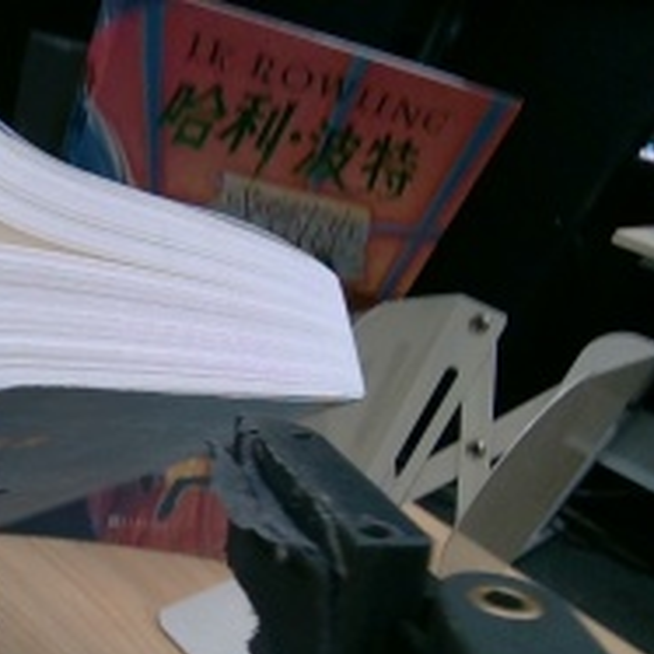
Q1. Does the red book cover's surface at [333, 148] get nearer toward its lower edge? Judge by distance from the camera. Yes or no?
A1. No.

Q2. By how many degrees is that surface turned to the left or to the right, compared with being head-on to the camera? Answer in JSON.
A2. {"direction": "right", "degrees": 28}

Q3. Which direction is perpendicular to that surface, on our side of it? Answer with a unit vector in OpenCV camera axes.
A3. (0.43, 0.51, -0.74)

